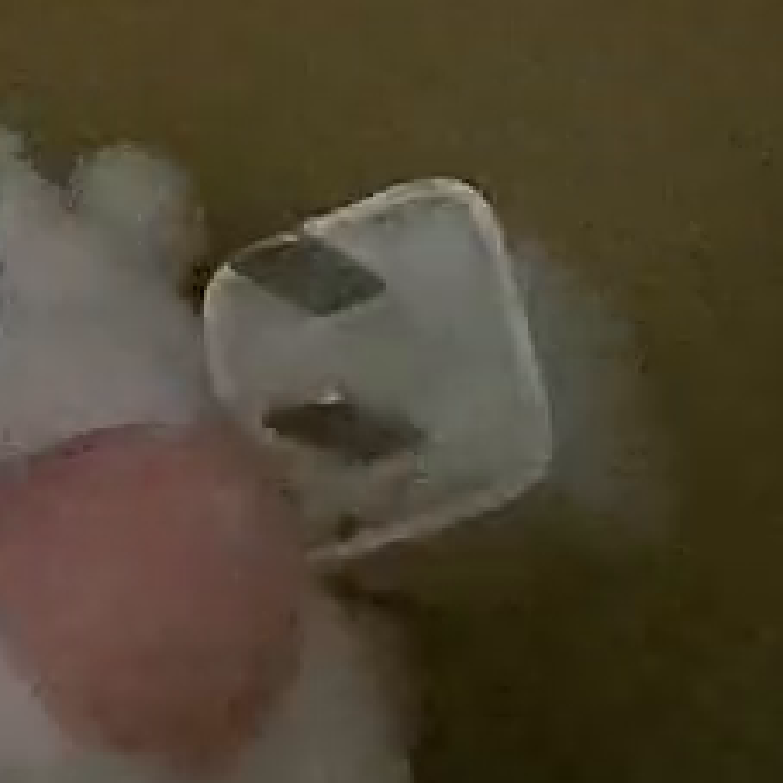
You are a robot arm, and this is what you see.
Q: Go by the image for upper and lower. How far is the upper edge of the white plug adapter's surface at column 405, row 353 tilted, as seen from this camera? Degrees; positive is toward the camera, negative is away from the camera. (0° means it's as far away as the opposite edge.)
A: -3
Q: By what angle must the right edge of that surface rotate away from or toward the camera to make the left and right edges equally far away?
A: Turn it away from the camera by 19°
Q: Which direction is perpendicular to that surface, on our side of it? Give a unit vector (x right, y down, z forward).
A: x=-0.33, y=-0.03, z=-0.94
